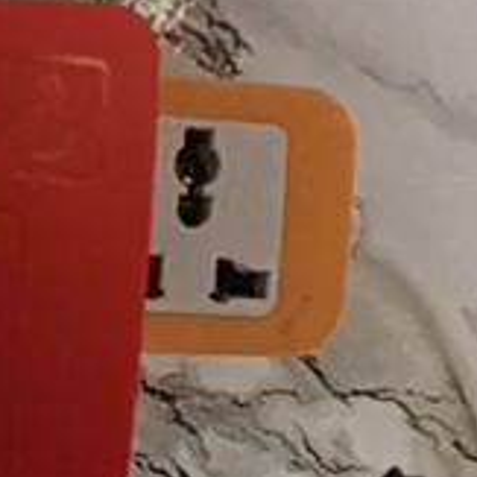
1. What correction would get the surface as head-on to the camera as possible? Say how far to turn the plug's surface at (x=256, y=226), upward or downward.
turn it 2° upward
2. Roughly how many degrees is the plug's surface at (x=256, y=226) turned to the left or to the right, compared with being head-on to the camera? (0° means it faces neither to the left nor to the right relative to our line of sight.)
20° to the right
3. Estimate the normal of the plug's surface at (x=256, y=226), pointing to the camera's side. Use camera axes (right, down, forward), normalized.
x=0.32, y=0.04, z=-0.95
